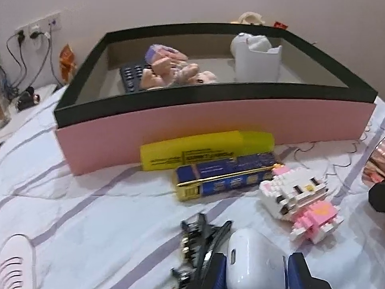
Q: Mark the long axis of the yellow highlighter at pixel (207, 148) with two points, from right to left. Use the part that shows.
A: (273, 139) and (141, 160)
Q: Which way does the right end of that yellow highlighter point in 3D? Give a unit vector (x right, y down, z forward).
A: [0.99, -0.15, 0.08]
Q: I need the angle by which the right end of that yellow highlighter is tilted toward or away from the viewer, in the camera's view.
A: 9 degrees away
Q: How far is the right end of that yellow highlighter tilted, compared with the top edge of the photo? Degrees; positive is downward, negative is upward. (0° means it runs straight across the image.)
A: -9
